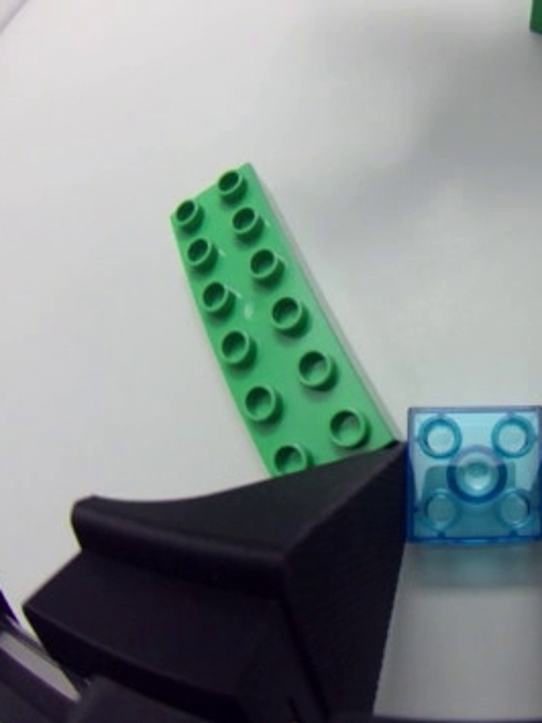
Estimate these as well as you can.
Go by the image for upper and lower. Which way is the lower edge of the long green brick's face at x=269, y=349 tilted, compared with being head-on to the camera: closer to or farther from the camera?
Closer.
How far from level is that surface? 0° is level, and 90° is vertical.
3 degrees.
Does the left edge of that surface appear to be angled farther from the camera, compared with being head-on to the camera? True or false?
True.
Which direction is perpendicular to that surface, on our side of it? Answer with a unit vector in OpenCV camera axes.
x=-0.37, y=-0.23, z=-0.90
